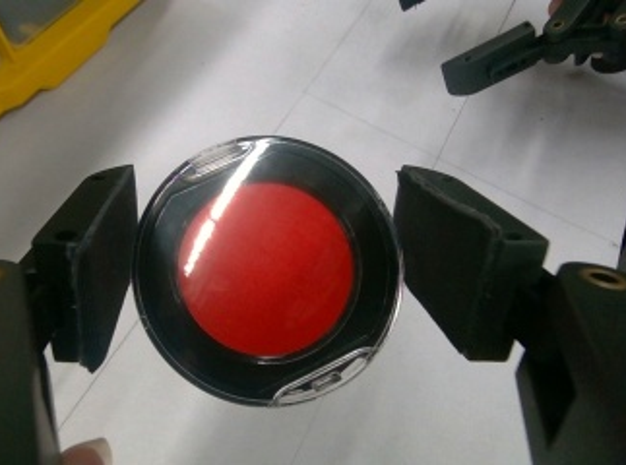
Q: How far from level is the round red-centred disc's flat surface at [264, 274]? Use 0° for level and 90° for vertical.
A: 14°
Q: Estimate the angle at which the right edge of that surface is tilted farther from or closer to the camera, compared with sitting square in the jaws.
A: farther by 2°
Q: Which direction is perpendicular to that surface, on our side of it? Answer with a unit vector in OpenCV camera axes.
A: x=0.21, y=-0.21, z=-0.96
